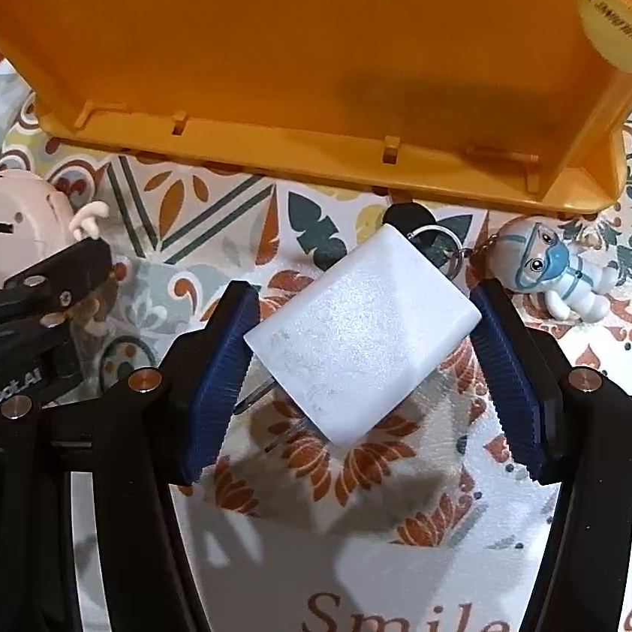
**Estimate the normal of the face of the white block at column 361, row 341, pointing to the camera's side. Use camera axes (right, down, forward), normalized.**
(-0.08, -0.16, -0.98)

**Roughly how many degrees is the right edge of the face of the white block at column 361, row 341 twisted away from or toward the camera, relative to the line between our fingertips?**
1 degree away.

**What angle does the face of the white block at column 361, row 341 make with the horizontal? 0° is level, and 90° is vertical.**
4 degrees.

